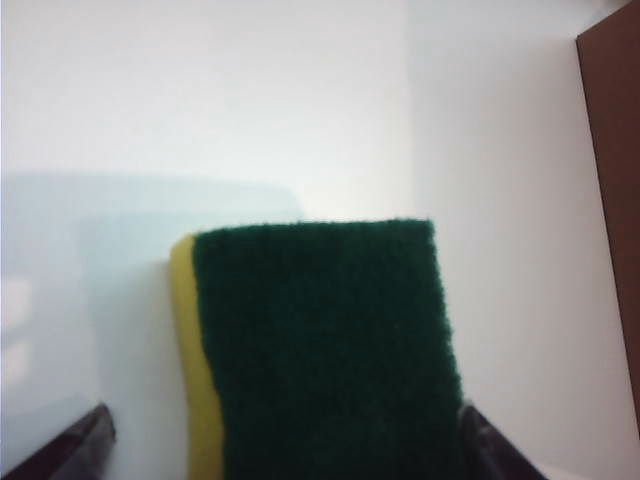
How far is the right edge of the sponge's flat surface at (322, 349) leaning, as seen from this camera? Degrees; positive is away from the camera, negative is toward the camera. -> 30
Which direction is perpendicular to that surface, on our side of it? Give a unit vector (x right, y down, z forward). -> (0.49, -0.21, -0.85)
